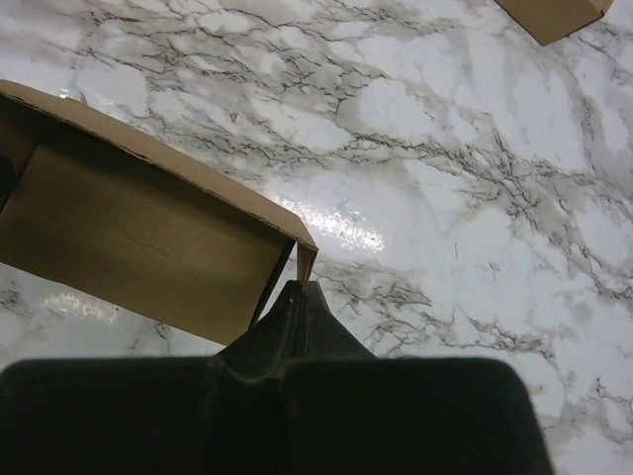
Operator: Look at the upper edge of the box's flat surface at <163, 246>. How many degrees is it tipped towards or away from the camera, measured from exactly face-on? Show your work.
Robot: Normal (right, down, forward): x=0.22, y=0.14, z=-0.97
Result: towards the camera by 9 deg
